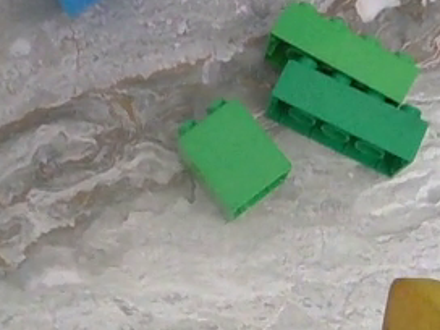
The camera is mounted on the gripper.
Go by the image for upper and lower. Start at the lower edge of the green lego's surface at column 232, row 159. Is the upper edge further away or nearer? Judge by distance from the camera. Further away.
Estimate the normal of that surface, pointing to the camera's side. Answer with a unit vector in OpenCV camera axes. [0.03, -0.21, -0.98]
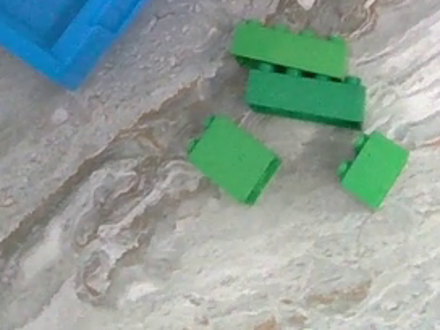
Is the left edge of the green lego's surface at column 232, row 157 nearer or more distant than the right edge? More distant.
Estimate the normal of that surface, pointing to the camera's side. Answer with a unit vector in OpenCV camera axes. [-0.21, -0.08, -0.97]
